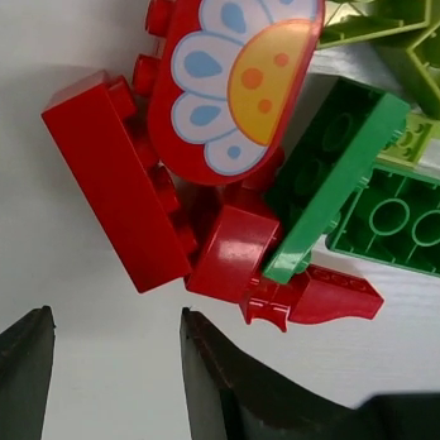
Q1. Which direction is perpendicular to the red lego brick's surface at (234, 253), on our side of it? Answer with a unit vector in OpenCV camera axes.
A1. [0.17, 0.40, -0.90]

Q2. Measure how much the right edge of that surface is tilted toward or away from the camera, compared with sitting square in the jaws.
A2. 1° away from the camera.

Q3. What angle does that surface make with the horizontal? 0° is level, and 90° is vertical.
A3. 0°.

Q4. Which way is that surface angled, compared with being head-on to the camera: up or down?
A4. Down.

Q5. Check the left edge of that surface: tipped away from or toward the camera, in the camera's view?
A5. Toward the camera.

